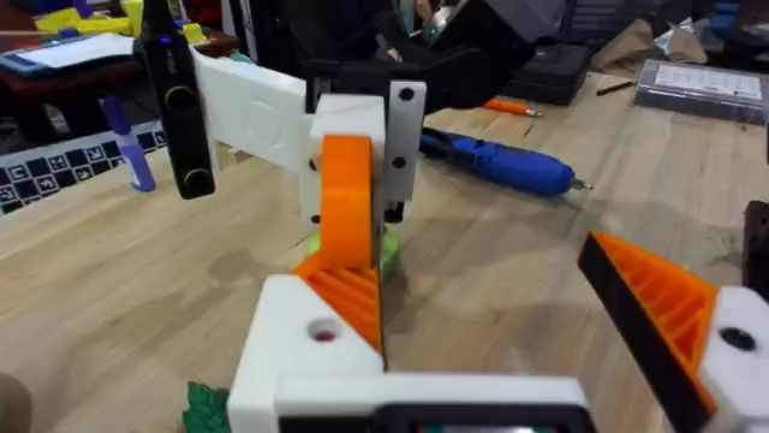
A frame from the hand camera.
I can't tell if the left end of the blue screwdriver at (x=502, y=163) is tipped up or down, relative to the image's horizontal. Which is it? Up.
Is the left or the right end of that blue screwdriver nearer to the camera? Right.
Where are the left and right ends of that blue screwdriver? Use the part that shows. (x=420, y=139) and (x=591, y=190)
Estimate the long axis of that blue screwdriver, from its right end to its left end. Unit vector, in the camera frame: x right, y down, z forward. x=-0.80, y=-0.34, z=0.50
